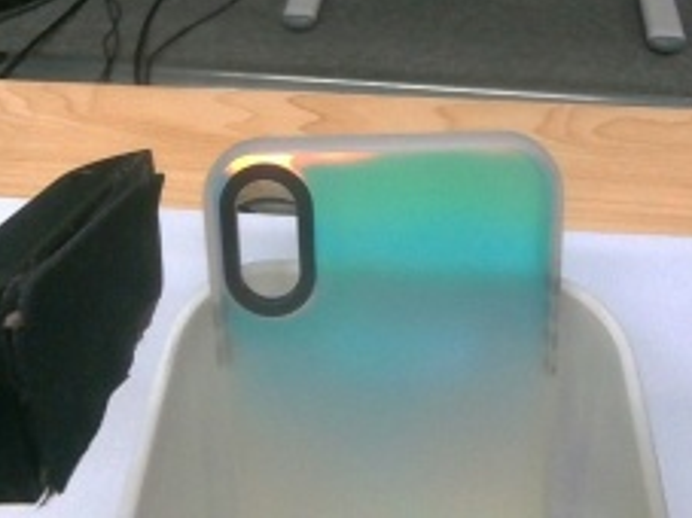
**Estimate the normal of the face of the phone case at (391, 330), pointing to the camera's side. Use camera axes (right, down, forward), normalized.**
[0.02, 0.45, -0.89]

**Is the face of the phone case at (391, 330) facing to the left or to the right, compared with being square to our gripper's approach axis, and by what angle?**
right by 3°

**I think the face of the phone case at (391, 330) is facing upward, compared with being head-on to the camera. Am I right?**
nope

